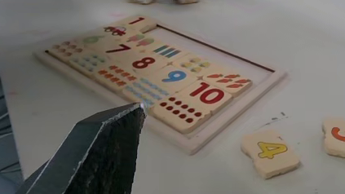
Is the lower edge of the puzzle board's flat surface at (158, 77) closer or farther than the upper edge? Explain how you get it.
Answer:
Normal (right, down, forward): [-0.05, -0.80, -0.59]
Result: closer
